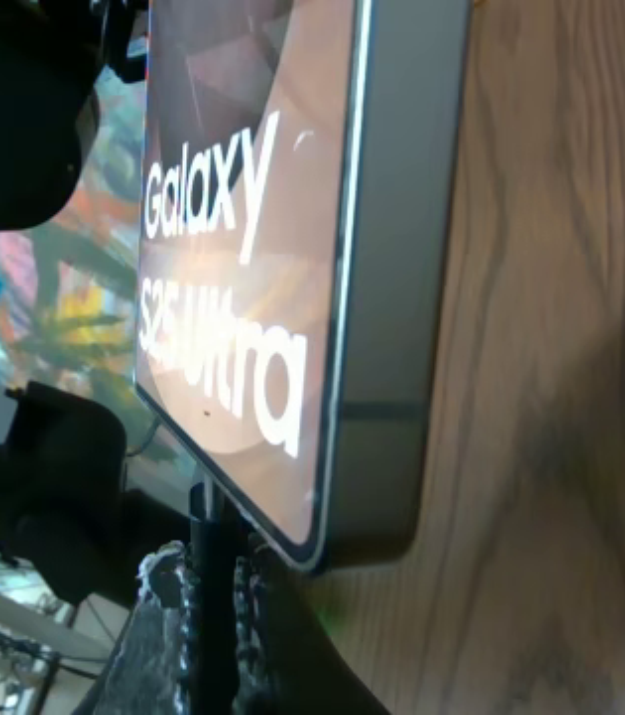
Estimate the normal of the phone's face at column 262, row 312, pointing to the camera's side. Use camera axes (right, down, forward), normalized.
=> (-0.91, -0.04, -0.42)
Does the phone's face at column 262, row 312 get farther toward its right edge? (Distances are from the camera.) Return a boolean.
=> false
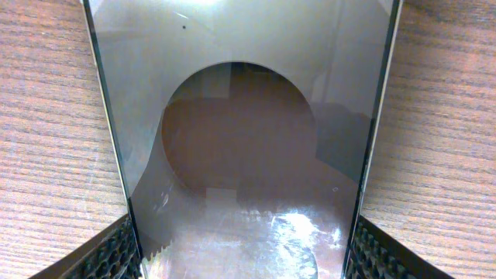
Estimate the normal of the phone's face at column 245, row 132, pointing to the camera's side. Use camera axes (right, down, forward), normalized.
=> (-0.03, 0.37, -0.93)
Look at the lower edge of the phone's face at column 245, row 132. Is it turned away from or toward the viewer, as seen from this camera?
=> away from the viewer
